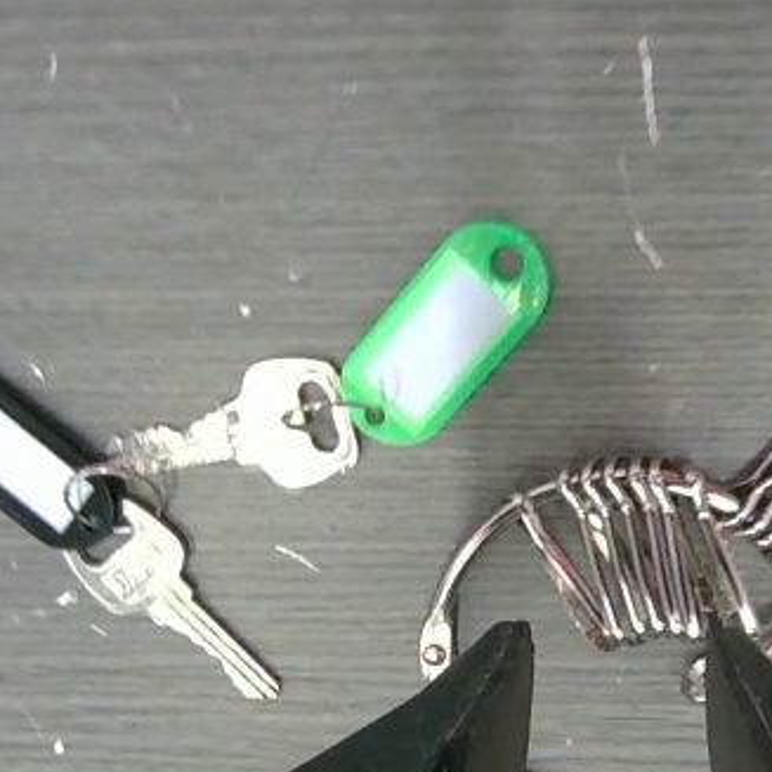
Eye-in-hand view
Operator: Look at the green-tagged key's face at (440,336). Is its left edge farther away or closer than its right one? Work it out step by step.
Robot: Normal (right, down, forward): [-0.25, 0.15, -0.96]
Result: Farther away.
